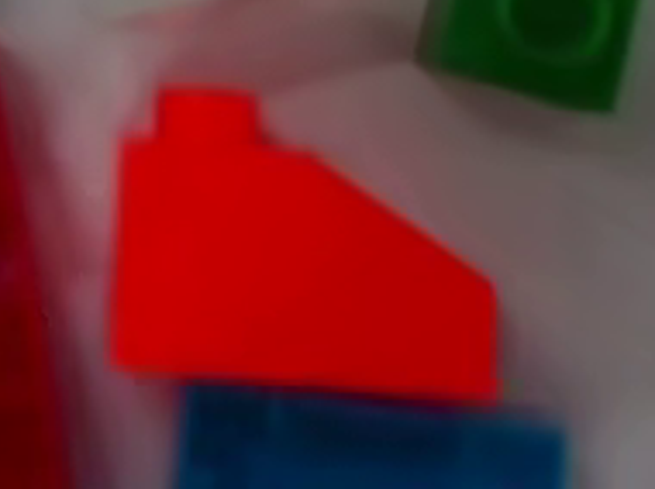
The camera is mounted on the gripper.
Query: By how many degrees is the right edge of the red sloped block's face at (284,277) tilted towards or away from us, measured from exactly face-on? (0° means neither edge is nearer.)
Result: 8° away from us
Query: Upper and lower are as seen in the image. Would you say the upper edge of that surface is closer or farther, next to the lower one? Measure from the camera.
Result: Closer
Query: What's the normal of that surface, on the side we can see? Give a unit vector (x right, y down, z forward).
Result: (0.15, 0.13, -0.98)
